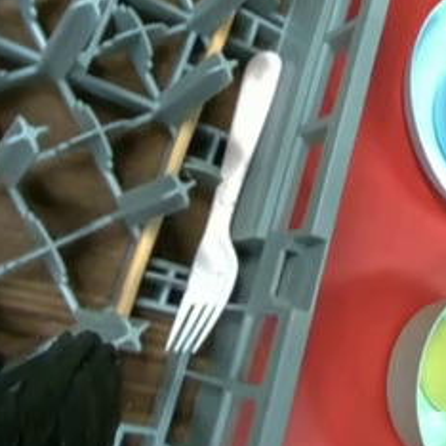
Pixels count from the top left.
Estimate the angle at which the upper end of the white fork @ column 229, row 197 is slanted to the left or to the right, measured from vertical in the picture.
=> Right by 13°
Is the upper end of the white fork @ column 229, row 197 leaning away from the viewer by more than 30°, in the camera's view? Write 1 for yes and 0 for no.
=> 0
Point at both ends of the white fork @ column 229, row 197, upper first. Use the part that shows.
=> column 264, row 50 and column 192, row 354
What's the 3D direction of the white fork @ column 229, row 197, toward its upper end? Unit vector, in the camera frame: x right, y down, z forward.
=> [0.20, -0.94, 0.28]
